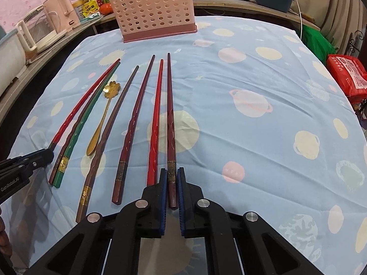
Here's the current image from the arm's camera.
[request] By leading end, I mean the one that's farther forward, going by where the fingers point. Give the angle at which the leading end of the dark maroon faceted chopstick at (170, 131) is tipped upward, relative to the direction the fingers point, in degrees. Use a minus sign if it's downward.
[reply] 41
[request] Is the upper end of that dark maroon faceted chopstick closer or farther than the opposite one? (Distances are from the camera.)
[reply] Farther.
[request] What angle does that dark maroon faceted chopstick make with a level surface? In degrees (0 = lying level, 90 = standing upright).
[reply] 1 degree.
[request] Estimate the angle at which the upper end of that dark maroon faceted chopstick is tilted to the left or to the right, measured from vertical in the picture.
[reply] 1 degree to the left.
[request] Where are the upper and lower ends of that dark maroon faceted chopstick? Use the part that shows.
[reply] (169, 53) and (172, 209)
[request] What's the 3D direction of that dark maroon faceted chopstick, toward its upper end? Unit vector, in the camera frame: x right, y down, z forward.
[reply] [-0.07, -0.83, 0.55]
